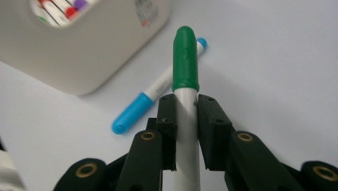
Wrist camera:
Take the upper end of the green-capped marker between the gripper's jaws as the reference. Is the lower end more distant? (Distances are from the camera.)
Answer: Nope
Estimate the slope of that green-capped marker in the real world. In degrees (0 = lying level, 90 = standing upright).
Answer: 4°
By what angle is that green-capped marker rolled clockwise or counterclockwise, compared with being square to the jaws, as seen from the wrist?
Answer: Clockwise by 5°
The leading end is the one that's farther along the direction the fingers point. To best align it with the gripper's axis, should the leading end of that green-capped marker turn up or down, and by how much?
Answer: Turn it down by 53°
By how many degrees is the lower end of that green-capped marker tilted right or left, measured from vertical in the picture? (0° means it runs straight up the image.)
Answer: Left by 3°
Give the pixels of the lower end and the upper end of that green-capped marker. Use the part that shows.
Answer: (x=184, y=91) and (x=187, y=26)
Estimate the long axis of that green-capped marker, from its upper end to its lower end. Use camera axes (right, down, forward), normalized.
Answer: (-0.07, 0.94, -0.32)
